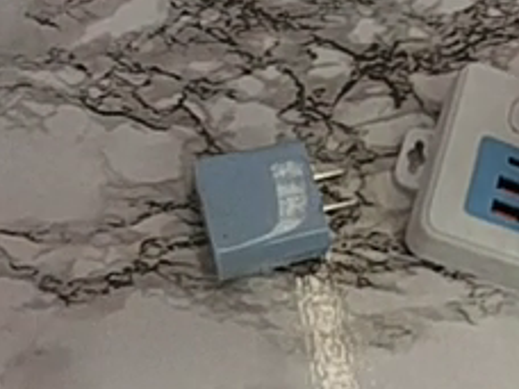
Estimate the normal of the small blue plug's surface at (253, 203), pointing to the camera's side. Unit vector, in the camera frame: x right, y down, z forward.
x=0.06, y=-0.36, z=-0.93
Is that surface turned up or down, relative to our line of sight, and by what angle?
up by 20 degrees
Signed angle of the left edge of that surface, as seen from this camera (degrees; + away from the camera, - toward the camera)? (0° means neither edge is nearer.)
-3
